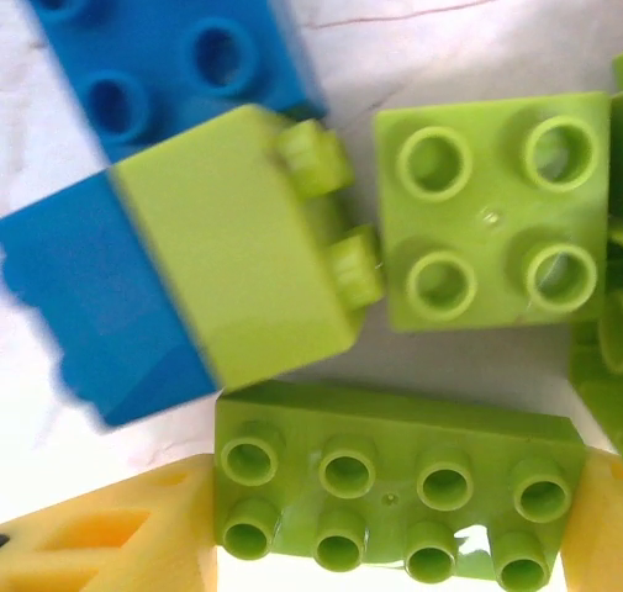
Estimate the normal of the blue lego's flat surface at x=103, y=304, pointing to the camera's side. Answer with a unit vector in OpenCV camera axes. x=-0.21, y=0.26, z=-0.94
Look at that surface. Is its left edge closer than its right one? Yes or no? no
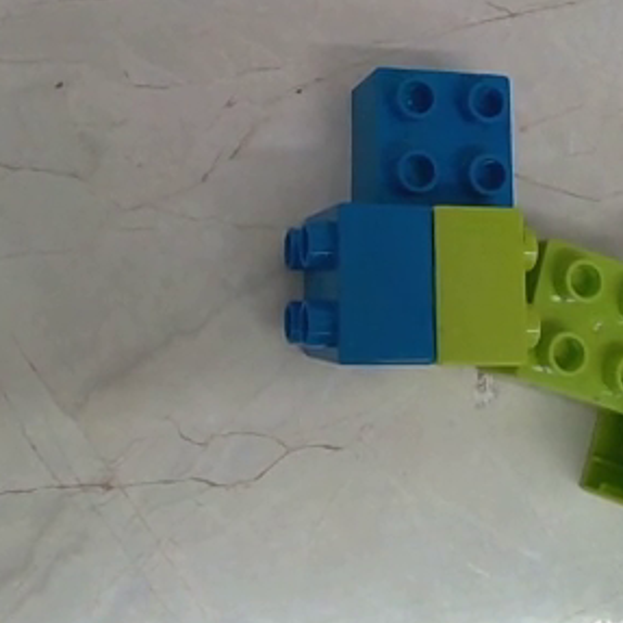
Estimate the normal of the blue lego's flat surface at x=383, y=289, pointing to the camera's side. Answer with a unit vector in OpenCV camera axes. x=0.23, y=0.01, z=-0.97
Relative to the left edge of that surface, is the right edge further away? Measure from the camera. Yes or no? yes
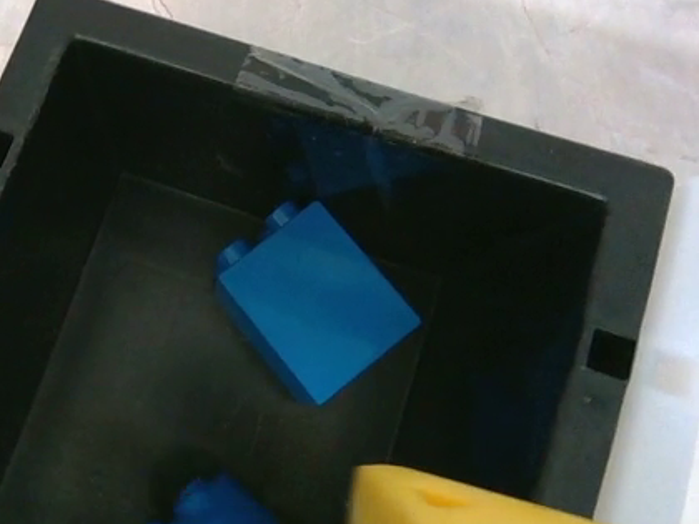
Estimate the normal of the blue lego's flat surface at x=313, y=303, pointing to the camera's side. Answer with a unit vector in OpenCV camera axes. x=0.18, y=-0.12, z=-0.98
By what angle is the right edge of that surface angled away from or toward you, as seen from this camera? 8° away
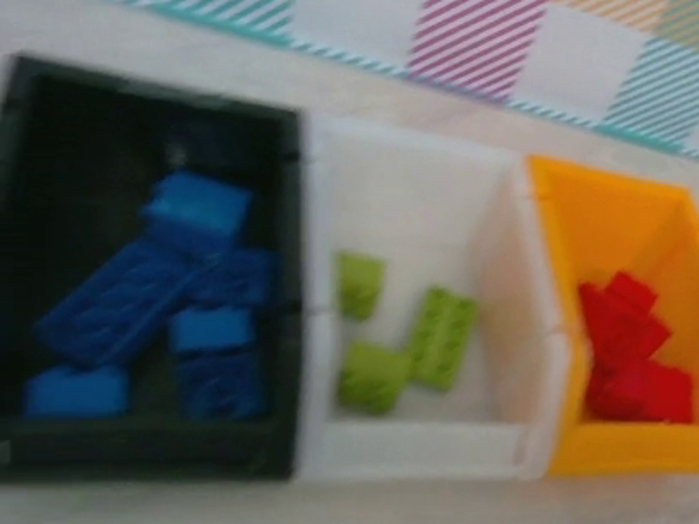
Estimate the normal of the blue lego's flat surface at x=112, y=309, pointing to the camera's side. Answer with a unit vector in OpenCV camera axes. x=0.20, y=-0.61, z=-0.77
